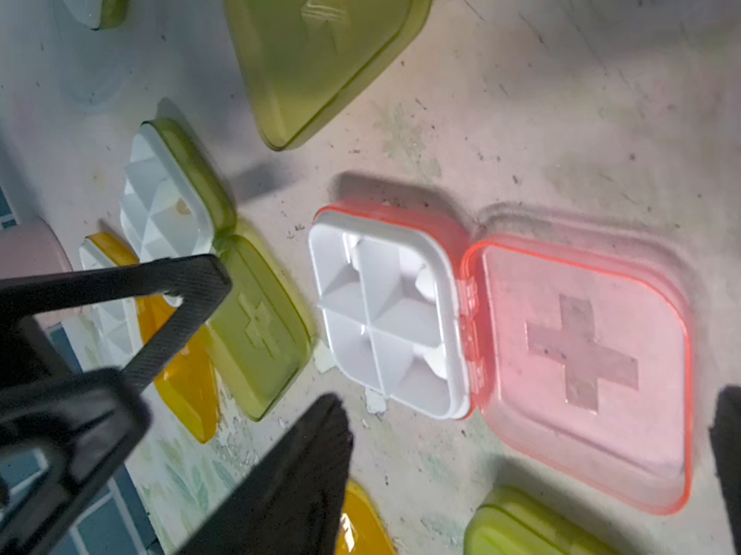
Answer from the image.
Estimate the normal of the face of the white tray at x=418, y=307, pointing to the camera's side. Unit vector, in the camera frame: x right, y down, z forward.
(-0.63, 0.50, -0.60)
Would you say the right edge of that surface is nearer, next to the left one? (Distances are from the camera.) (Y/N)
Y
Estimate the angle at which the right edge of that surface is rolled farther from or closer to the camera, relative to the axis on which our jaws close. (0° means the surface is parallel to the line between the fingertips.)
closer by 25°
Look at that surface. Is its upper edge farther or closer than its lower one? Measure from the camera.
closer
